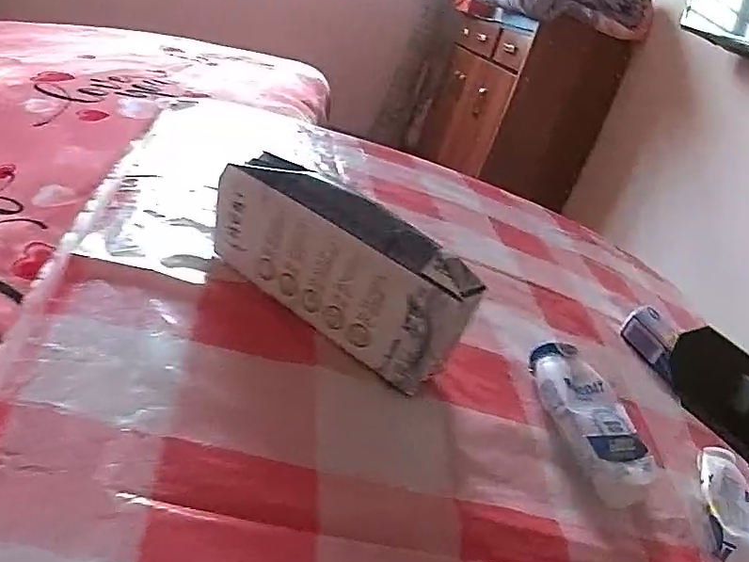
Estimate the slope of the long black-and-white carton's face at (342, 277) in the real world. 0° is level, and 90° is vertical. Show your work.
Normal (right, down, forward): x=-0.51, y=0.28, z=-0.81
Up: x=0.35, y=-0.82, z=-0.46
Result: 88 degrees
